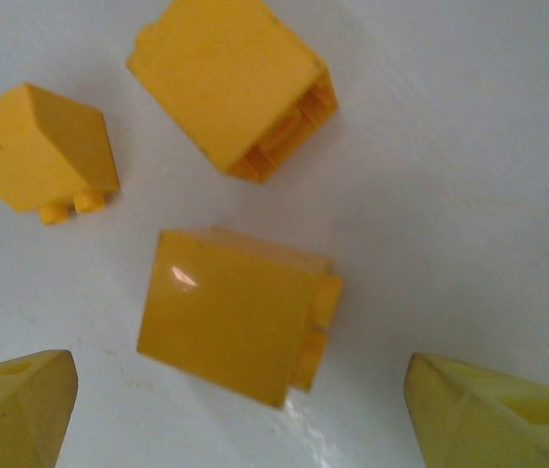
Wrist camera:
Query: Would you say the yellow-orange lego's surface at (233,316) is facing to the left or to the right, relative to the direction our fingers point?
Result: Left
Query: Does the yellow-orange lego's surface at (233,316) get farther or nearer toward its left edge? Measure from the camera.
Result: Farther
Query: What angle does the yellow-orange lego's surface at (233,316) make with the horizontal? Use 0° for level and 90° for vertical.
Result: 0 degrees
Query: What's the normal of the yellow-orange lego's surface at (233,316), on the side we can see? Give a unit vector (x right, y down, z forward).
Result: (-0.23, 0.04, -0.97)
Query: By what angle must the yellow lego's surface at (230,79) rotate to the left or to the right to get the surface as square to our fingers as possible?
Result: Turn it 20 degrees right
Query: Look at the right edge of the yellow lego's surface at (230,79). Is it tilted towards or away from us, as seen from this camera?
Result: Towards
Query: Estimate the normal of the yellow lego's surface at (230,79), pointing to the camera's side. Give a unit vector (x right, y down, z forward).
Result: (-0.22, 0.05, -0.97)
